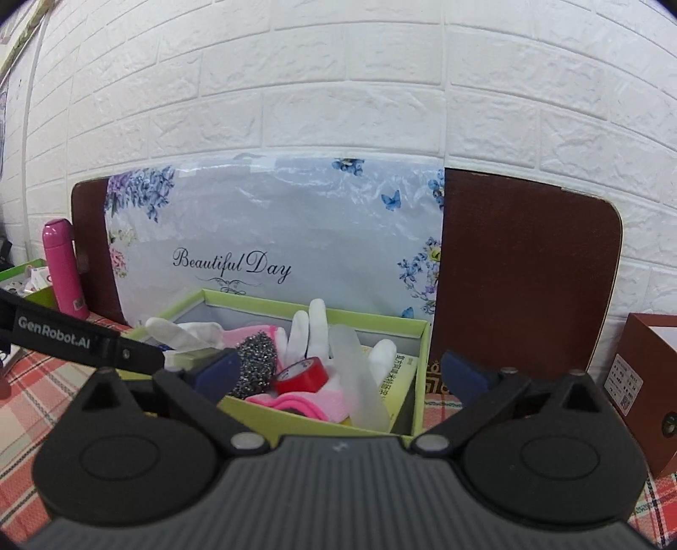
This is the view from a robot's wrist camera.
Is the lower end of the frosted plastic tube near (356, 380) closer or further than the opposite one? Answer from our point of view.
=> Closer.
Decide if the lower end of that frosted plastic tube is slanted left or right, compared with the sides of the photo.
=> Right.
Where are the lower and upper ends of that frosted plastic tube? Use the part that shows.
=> (374, 435) and (338, 323)
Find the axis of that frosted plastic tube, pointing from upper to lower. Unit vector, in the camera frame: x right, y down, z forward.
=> [0.15, 0.35, -0.92]
